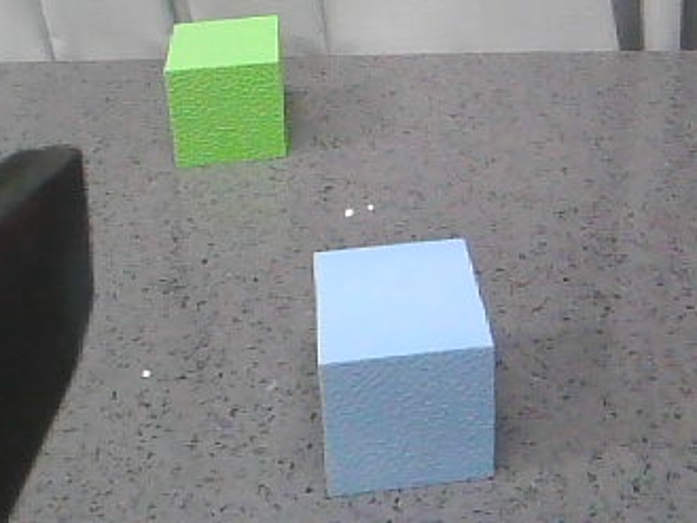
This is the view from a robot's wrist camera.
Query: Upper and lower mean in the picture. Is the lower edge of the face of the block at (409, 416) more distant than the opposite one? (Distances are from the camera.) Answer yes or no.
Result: yes
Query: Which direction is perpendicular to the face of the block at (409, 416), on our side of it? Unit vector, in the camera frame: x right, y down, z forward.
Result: x=0.06, y=0.61, z=-0.79
